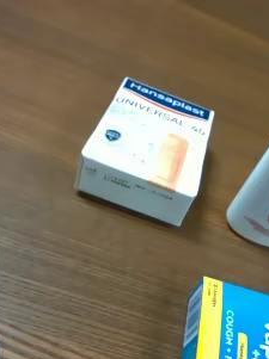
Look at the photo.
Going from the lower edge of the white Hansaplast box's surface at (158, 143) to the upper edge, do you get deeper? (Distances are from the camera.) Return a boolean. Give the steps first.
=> Normal (right, down, forward): x=0.21, y=-0.67, z=-0.72
Result: True
